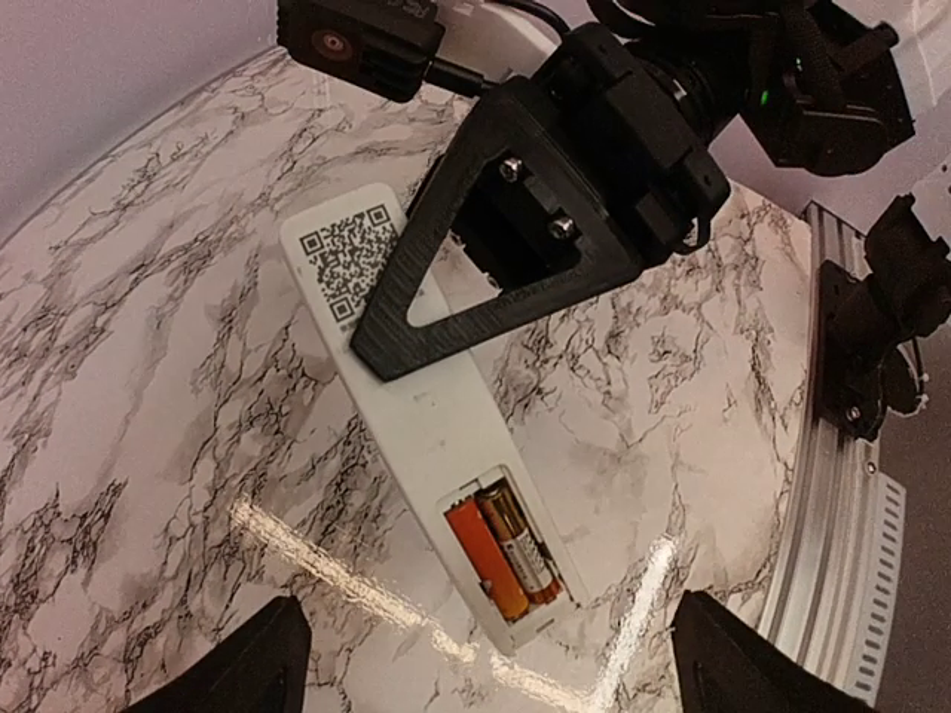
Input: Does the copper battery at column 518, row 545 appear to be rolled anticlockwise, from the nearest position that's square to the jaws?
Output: Yes
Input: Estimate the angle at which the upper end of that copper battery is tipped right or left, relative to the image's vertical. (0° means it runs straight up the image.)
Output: Left by 28 deg
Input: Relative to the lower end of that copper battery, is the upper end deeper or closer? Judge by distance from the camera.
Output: Closer
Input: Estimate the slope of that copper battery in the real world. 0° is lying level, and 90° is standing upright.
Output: 30 deg
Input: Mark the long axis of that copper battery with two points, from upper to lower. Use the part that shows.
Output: column 489, row 487 and column 549, row 602
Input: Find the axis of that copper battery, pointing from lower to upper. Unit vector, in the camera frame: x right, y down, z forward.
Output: [-0.43, -0.90, -0.09]
